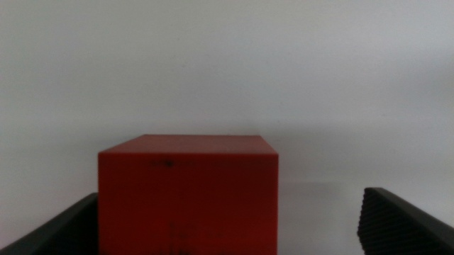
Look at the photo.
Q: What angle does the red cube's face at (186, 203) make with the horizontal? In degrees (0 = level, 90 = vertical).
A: 1°
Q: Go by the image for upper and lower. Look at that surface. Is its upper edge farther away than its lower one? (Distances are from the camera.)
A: No
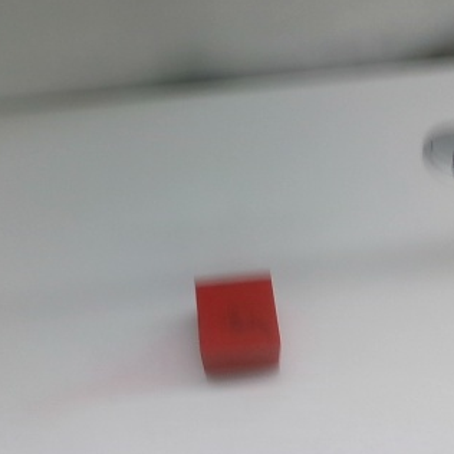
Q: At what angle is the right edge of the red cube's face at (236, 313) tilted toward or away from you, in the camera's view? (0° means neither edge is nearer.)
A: 1° toward
